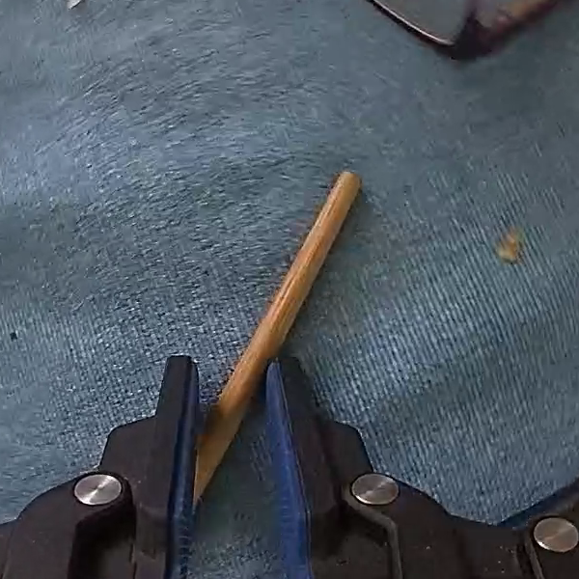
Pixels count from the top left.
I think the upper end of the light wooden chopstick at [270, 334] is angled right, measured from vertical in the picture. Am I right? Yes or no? yes
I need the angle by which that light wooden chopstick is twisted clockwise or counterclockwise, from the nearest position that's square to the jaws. clockwise by 28°
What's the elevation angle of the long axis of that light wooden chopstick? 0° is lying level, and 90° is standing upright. 1°
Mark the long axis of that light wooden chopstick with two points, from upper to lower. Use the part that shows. [351, 171] and [185, 494]
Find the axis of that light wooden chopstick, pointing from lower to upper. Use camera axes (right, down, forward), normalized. (0.45, -0.89, 0.02)
